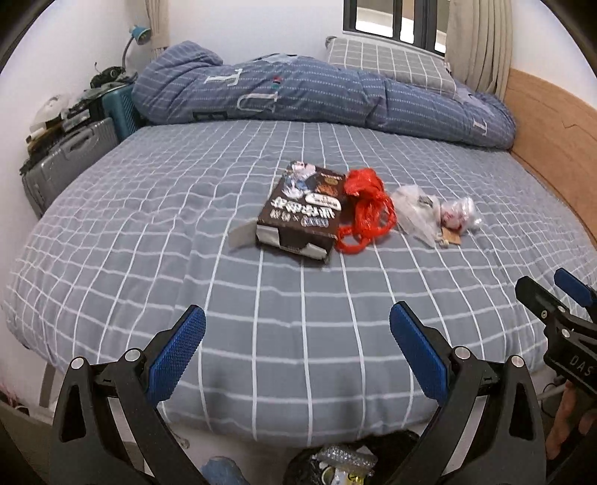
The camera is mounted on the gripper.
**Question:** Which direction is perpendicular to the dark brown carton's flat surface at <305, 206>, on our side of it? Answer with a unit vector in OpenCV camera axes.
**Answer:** (0.09, -0.67, -0.74)

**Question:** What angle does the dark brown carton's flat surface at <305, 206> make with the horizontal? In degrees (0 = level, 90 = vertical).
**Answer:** 5 degrees.

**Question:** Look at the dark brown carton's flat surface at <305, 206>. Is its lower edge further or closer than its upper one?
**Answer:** Closer.

